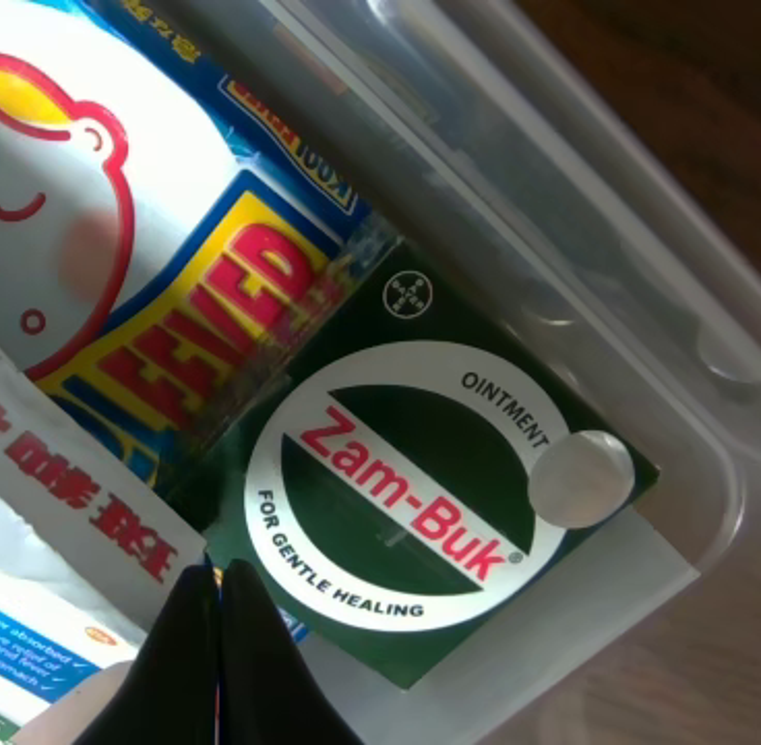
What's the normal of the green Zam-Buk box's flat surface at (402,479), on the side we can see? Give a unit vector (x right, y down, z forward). [0.18, 0.31, -0.93]
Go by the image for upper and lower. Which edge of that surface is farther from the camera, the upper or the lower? lower
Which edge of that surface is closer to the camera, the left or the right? left
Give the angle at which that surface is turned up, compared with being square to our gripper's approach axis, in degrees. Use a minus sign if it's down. 7
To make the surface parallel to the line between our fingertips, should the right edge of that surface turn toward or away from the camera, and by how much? turn it away from the camera by 2 degrees
